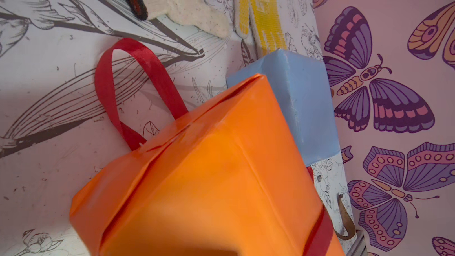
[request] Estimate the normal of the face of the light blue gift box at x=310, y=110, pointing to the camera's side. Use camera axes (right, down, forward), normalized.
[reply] [0.74, -0.24, -0.63]
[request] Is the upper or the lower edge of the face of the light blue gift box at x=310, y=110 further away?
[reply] upper
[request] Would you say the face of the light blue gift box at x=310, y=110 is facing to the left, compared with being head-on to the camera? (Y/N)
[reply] N
